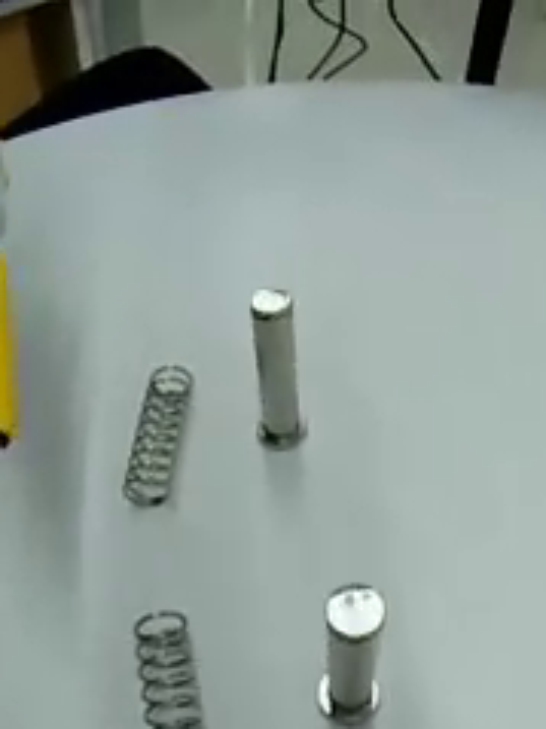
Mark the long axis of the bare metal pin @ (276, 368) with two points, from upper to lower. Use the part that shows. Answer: (270, 289) and (283, 447)
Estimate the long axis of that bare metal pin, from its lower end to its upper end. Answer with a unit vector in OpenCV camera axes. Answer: [-0.07, -0.71, -0.70]
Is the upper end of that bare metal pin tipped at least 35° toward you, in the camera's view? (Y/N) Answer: Y
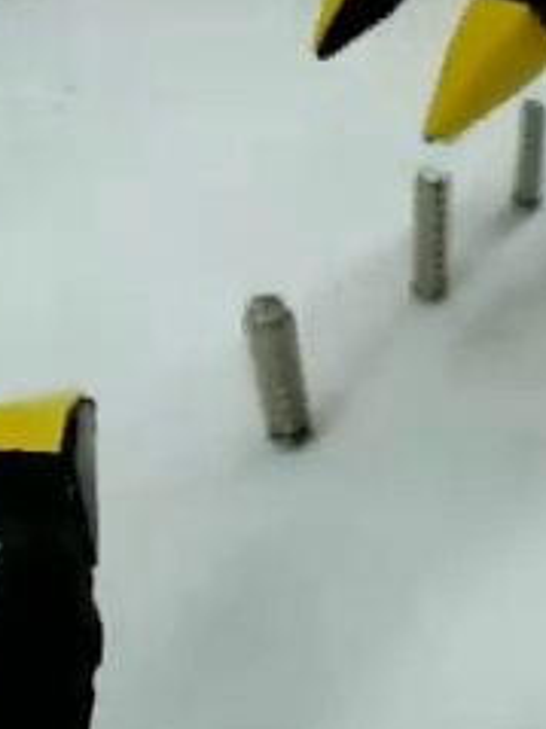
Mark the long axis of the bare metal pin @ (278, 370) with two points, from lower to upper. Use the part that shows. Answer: (293, 444) and (265, 295)
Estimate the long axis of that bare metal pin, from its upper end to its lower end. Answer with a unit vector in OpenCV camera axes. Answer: [0.12, 0.71, 0.69]
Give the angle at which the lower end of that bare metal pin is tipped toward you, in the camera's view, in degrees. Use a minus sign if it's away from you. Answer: -45
